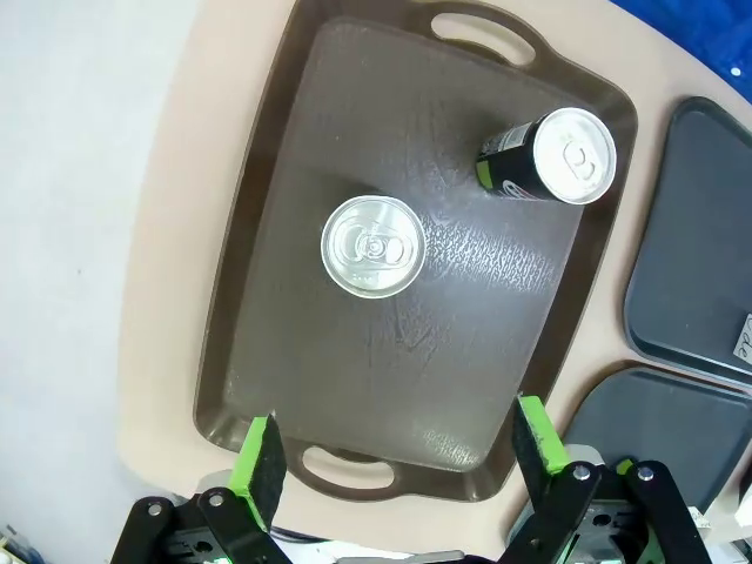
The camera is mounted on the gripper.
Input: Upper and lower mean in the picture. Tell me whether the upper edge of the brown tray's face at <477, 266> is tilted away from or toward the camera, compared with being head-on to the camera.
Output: toward the camera
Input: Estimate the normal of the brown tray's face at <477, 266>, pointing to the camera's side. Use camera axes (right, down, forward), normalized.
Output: [0.03, 0.22, -0.98]
